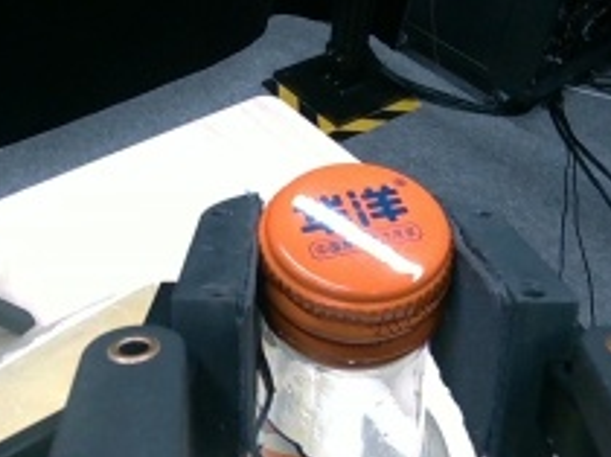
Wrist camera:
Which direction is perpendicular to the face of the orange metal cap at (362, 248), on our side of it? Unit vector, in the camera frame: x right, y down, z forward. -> x=0.03, y=-0.70, z=-0.71
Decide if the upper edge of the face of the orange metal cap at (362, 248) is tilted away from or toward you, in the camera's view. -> Away
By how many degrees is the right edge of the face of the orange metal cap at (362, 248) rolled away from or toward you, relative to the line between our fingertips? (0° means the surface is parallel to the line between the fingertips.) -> 0°
